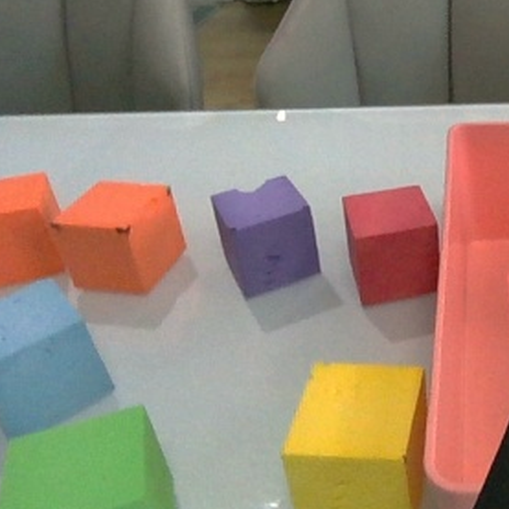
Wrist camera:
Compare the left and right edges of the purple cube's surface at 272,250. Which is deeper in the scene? right
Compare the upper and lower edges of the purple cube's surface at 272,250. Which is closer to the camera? upper
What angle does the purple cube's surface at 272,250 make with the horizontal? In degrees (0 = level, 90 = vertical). 88°
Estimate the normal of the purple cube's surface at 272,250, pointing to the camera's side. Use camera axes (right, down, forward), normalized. x=0.28, y=0.54, z=-0.79
